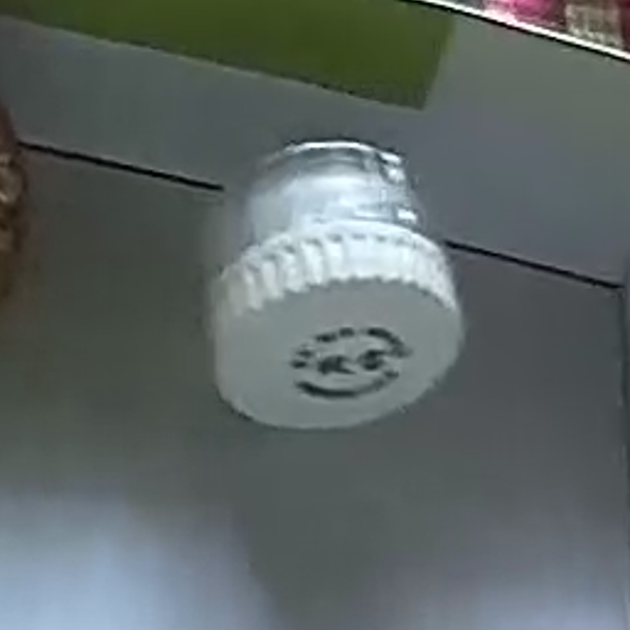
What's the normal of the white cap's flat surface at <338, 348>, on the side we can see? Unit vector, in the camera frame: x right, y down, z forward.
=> (0.16, 0.77, -0.62)
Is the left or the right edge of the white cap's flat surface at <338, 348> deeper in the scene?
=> Right.
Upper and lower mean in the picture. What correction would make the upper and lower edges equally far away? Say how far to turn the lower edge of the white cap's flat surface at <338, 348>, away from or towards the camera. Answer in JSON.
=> {"turn": "towards", "degrees": 52}
